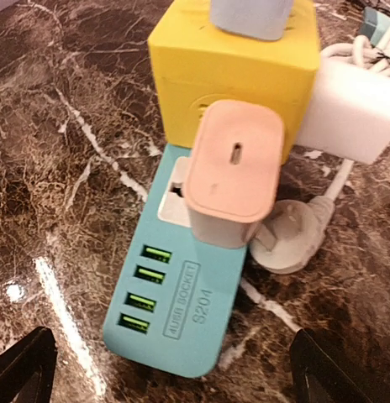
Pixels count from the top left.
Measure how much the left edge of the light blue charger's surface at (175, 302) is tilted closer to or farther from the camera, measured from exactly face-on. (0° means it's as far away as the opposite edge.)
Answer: 5 degrees farther
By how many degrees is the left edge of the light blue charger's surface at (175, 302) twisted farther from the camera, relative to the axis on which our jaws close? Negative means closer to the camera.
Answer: 5
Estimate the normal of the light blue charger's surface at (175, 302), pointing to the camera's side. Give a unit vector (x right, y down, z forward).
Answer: (-0.03, -0.40, -0.92)
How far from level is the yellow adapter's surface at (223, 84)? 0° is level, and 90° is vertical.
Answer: 87 degrees
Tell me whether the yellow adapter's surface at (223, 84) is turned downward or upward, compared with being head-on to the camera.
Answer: Down
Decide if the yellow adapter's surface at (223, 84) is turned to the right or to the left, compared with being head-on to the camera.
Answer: Left
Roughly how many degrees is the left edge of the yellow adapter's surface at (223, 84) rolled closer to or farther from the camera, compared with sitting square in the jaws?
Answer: 19 degrees farther
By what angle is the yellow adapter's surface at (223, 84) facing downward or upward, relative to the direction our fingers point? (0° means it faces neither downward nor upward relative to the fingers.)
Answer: 39 degrees down
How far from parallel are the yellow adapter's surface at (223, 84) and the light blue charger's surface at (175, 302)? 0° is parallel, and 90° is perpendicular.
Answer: 87 degrees
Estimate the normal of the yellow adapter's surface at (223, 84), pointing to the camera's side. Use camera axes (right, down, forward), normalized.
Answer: (-0.28, 0.86, -0.43)
